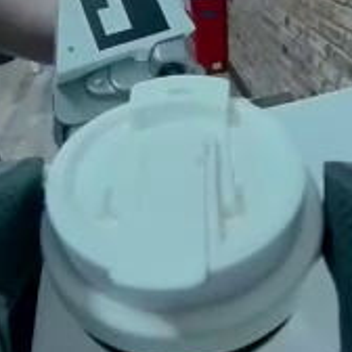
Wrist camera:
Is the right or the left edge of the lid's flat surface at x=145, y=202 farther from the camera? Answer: left
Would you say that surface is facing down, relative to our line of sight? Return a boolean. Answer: false
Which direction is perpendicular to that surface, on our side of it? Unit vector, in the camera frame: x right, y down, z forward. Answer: (-0.08, -0.48, -0.88)
